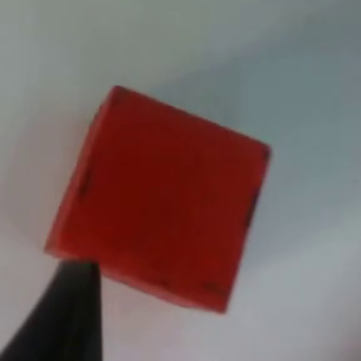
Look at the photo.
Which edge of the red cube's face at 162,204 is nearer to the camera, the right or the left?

The left edge.

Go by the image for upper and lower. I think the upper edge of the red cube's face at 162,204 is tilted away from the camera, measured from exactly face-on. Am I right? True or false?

True.

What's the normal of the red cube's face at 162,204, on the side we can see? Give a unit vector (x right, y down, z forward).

(0.21, -0.17, -0.96)

